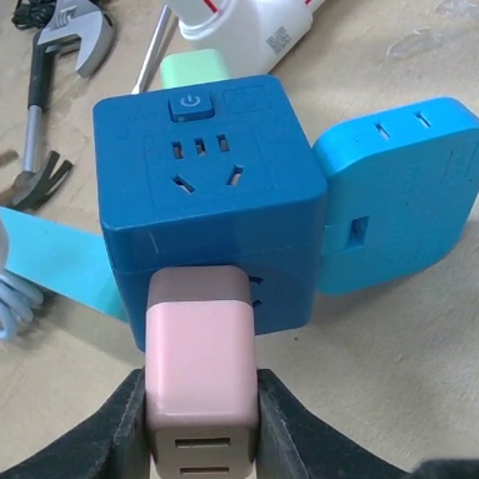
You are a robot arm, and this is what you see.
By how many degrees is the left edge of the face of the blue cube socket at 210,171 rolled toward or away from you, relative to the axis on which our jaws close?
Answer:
Away from me by 4 degrees
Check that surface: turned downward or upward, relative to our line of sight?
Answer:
Upward
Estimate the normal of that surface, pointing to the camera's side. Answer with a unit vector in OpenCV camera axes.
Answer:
x=-0.03, y=-0.67, z=-0.74
